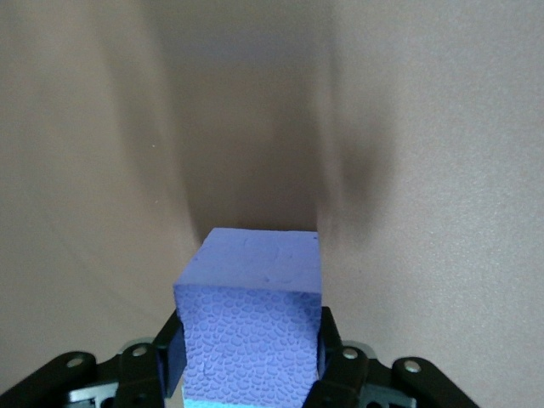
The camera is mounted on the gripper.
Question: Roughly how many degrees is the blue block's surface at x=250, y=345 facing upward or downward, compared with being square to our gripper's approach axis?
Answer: 7 degrees downward

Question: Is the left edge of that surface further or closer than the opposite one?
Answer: Further

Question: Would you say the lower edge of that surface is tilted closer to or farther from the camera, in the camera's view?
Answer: Farther from the camera

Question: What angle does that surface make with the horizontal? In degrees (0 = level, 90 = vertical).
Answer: 15 degrees

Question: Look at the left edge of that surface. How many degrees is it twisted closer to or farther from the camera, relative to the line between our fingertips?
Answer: 5 degrees farther from the camera

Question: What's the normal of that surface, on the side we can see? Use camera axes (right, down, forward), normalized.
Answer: x=-0.10, y=0.20, z=-0.97

